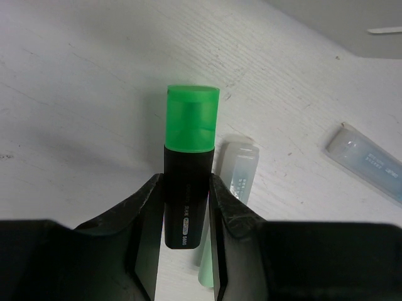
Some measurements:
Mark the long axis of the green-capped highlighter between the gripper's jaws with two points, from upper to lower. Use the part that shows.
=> x=194, y=85 and x=182, y=249
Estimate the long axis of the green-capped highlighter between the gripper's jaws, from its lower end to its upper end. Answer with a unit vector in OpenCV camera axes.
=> x=0.09, y=-0.91, z=-0.40
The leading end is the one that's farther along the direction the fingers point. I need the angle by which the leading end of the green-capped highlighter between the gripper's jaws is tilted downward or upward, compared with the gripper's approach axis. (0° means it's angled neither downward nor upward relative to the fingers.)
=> 64° upward
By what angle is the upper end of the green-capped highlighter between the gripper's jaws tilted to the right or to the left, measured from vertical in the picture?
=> 4° to the right
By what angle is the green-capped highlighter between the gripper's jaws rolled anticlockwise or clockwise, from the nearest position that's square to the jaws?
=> 5° clockwise
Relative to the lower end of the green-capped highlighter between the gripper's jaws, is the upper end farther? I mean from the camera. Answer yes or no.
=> no
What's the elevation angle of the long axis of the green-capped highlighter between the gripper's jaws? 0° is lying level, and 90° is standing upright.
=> 3°
